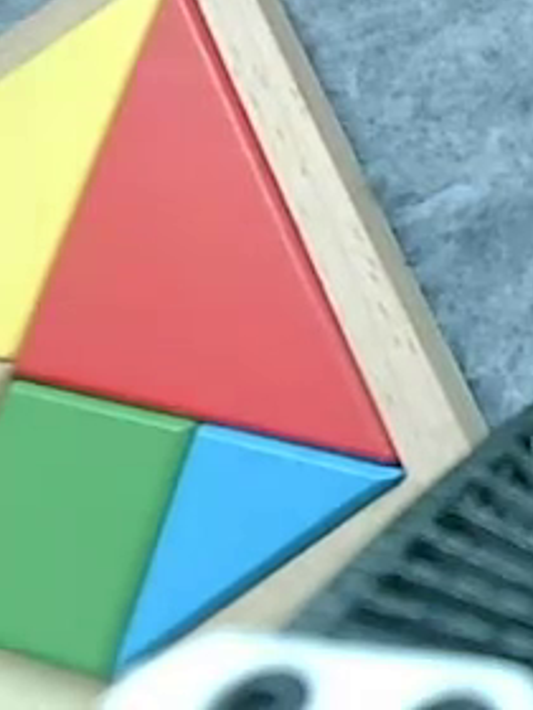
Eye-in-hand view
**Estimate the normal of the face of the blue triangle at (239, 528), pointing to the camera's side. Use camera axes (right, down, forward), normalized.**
(-0.60, -0.15, -0.78)

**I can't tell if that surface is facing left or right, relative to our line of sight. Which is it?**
left

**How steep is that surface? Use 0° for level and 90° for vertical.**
2°

